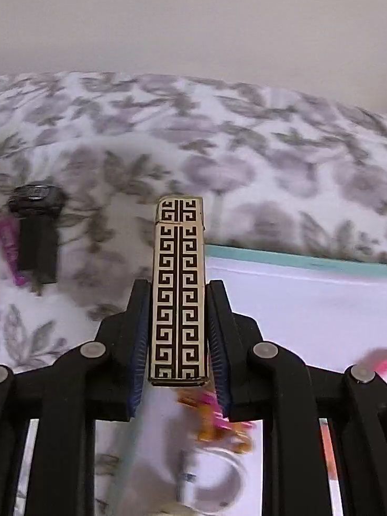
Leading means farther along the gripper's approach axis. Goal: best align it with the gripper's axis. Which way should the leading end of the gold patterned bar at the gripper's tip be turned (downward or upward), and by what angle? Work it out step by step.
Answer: Ends: upper [180, 195]; lower [175, 386]
Axis, lower to upper (right, down, forward): (0.00, -0.86, 0.51)
Fingers: (-0.06, -0.41, 0.91)
Result: turn it 35 degrees down
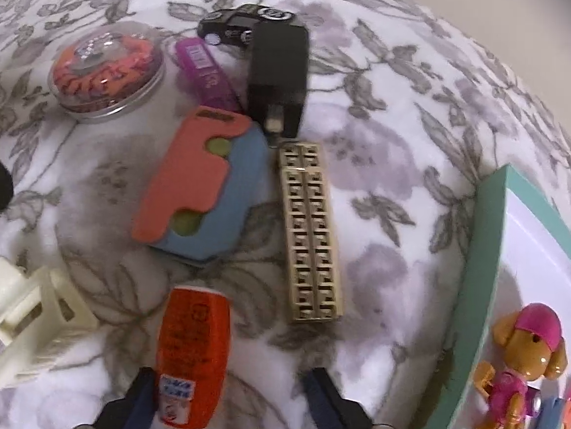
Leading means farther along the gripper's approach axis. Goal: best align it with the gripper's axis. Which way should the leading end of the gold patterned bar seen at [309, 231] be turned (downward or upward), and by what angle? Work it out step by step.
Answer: Ends: upper [296, 141]; lower [317, 322]
Axis, lower to upper (right, down, forward): (-0.09, -0.92, 0.37)
Fingers: (-0.18, 0.00, 0.98)
Result: turn it 67 degrees down
